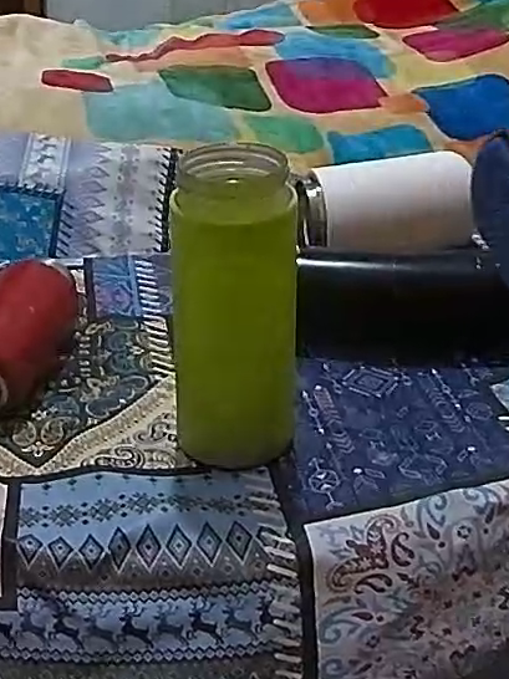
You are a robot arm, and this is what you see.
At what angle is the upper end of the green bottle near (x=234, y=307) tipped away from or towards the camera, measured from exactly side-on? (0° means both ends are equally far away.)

32 degrees towards

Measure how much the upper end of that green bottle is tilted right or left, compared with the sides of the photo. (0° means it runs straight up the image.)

1 degree left

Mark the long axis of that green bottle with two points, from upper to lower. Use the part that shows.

(x=230, y=144) and (x=236, y=468)

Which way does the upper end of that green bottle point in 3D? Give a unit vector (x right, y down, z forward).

[-0.01, -0.84, -0.54]

